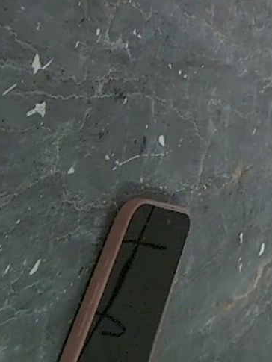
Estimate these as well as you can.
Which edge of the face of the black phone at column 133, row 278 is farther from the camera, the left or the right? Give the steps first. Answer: Normal (right, down, forward): (0.76, 0.15, -0.63)
Result: right
